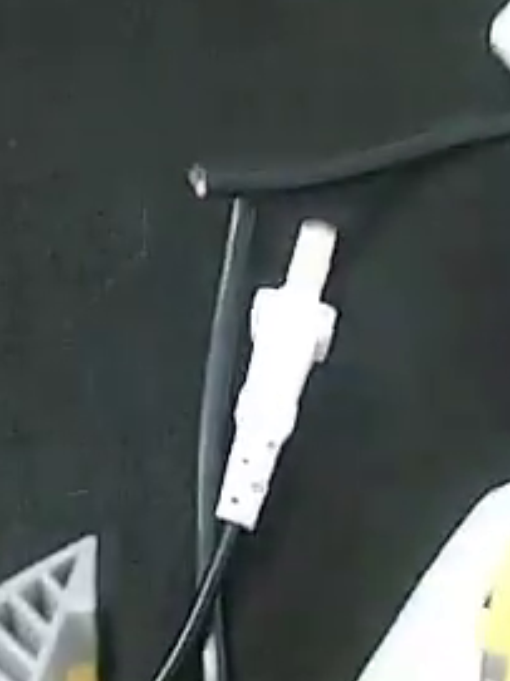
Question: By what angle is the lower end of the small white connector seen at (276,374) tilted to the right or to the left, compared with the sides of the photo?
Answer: To the left by 16°

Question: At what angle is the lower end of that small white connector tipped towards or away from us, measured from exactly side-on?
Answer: Towards us by 5°

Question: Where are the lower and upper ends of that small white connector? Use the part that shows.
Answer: (233,525) and (321,221)

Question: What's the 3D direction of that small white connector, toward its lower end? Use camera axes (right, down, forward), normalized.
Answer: [-0.28, 0.96, -0.10]

